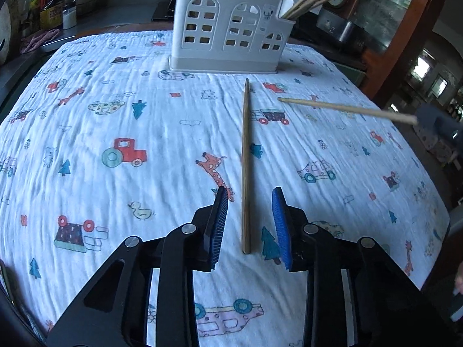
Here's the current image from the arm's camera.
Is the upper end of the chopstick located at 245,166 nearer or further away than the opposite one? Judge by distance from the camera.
Further away.
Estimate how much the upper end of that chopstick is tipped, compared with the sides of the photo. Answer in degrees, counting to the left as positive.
0
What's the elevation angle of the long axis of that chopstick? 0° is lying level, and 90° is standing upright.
1°.
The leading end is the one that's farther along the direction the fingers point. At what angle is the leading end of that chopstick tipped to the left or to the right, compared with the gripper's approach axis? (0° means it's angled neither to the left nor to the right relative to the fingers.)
0°.
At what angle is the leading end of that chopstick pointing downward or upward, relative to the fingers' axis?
34° up.
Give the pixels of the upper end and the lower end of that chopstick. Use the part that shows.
246,78 and 245,254
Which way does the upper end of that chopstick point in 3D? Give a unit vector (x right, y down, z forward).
x=0.05, y=-0.84, z=0.53
